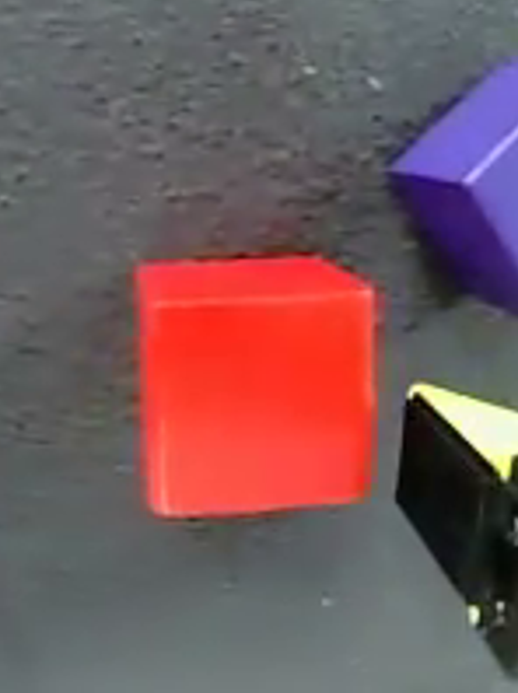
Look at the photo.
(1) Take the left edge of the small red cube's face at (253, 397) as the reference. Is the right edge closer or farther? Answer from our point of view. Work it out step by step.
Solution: Normal (right, down, forward): (0.20, 0.27, -0.94)
Result: Farther
